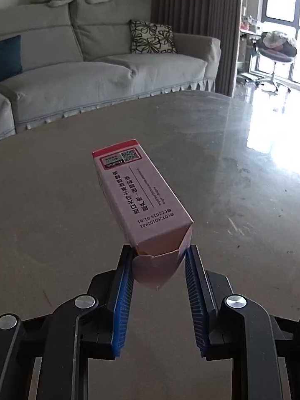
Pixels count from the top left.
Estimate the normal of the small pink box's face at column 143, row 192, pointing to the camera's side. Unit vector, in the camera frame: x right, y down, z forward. [-0.03, -0.59, -0.81]
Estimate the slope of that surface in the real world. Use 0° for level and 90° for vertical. 16°
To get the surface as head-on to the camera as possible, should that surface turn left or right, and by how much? turn it right by 4°
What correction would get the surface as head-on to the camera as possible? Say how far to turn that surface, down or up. turn it down by 38°
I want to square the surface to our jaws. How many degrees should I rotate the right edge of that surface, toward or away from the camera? turn it away from the camera by 1°
